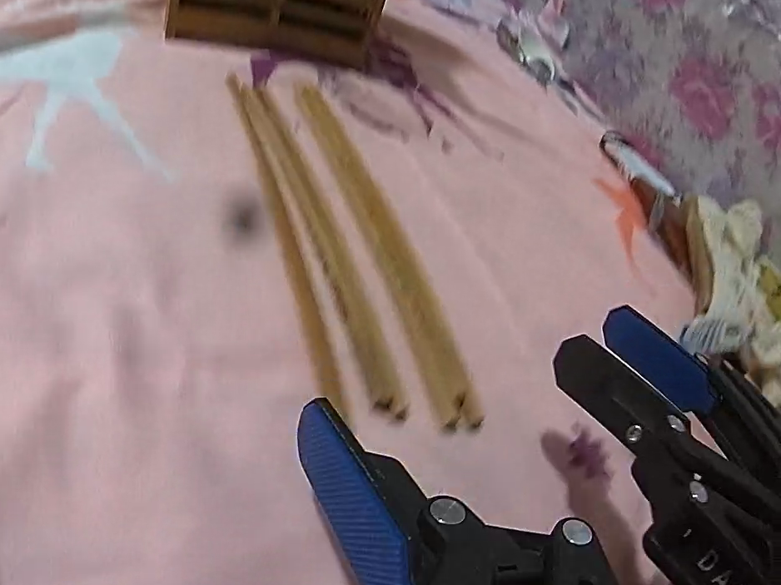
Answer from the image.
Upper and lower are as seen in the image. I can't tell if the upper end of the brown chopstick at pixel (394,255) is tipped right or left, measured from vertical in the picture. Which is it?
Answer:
Left.
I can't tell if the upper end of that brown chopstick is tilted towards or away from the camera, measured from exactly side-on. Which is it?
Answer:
Away.
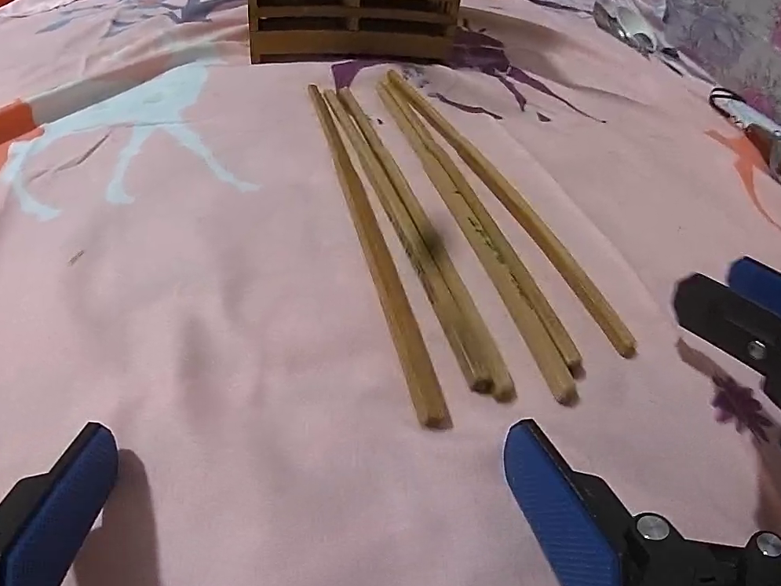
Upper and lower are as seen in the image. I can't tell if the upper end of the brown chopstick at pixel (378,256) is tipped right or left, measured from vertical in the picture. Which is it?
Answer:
Left.
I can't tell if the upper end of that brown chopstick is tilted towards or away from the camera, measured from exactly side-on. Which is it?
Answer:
Away.
